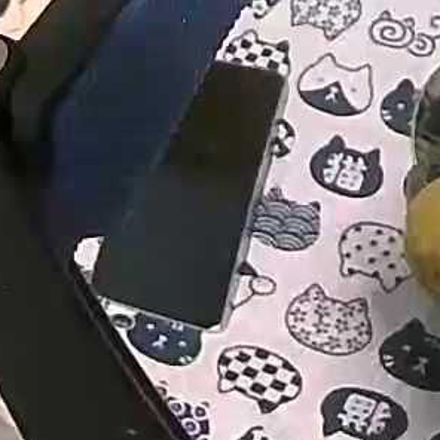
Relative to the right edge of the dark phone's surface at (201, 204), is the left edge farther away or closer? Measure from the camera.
Farther away

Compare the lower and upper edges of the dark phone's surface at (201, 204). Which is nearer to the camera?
The lower edge

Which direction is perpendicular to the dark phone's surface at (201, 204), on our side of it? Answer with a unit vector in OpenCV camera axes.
[-0.31, -0.37, -0.88]

